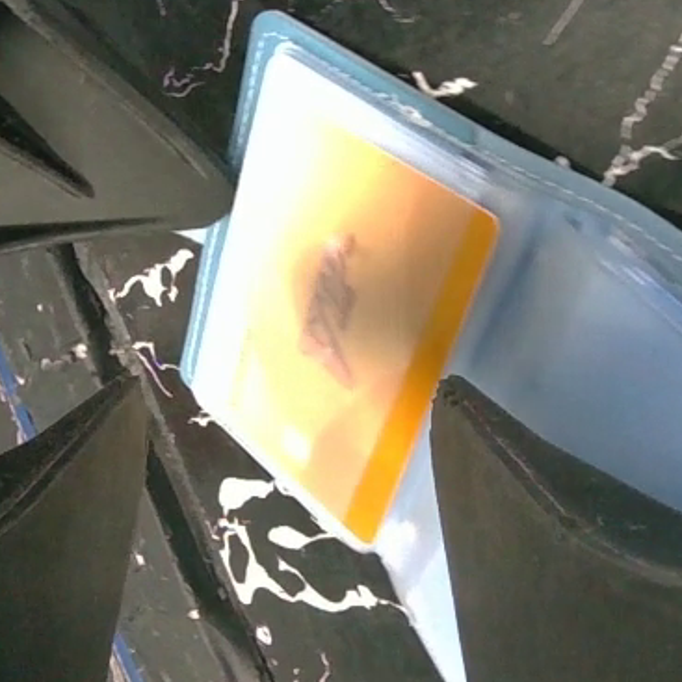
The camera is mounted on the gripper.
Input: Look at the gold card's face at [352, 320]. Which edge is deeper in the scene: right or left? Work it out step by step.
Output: Normal (right, down, forward): [-0.62, 0.32, -0.72]
Result: Left
